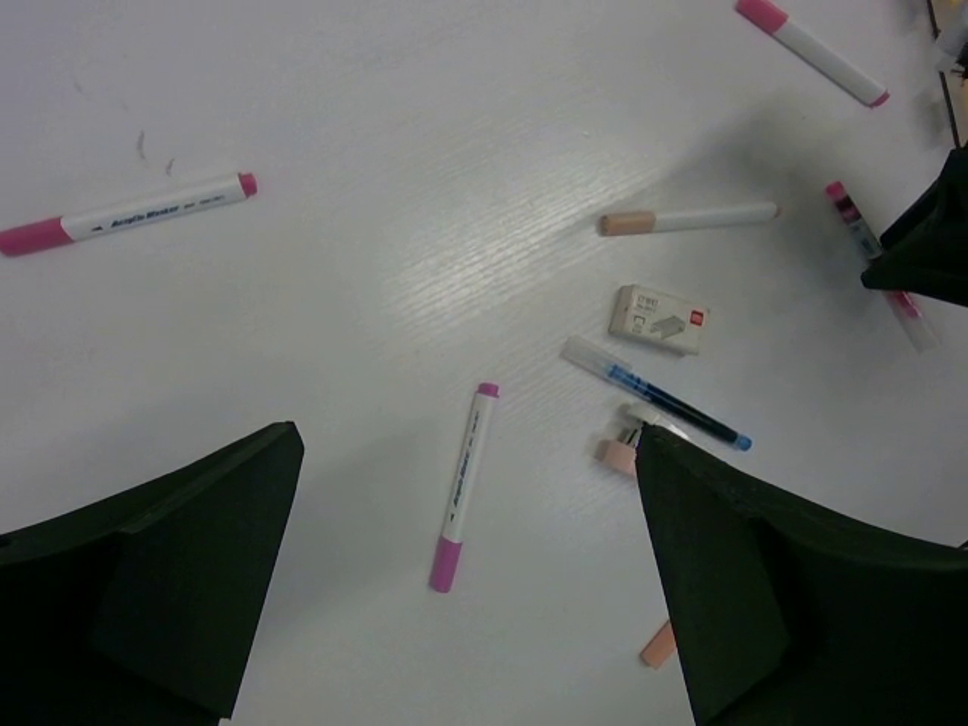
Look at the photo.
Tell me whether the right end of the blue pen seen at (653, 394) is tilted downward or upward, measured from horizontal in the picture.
down
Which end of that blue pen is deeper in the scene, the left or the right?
right
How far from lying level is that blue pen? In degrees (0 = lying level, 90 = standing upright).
0°
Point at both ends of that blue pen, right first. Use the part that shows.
(749, 448) and (565, 344)
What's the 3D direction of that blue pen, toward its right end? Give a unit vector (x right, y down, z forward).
x=0.86, y=0.46, z=0.21
